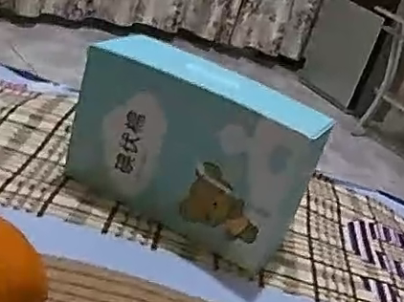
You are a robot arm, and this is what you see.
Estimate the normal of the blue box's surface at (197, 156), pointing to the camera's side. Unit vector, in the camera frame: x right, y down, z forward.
[-0.39, 0.20, -0.90]
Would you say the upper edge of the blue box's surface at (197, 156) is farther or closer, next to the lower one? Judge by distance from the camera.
Closer.
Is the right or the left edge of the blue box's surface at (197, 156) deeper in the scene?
The left edge.
